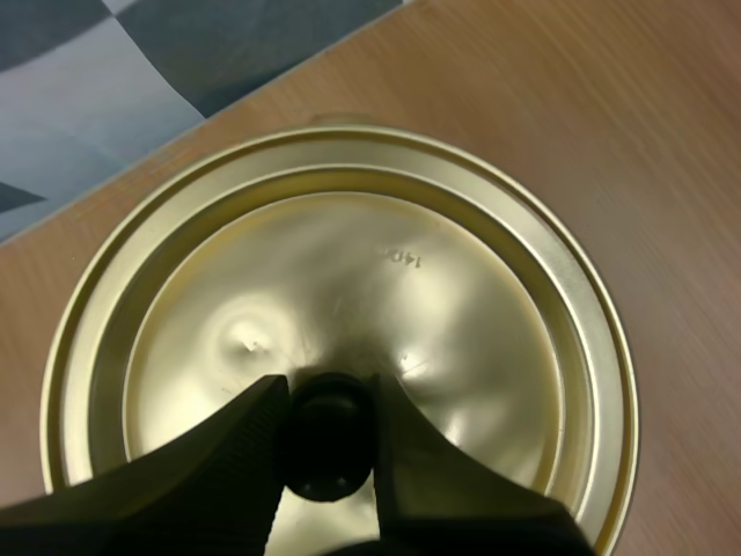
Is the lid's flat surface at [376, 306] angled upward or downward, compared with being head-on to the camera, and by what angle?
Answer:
up by 1°
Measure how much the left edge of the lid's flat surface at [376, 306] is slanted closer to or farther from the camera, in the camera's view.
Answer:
farther by 2°
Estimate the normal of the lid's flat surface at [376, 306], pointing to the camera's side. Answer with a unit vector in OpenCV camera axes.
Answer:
x=-0.04, y=-0.08, z=-1.00
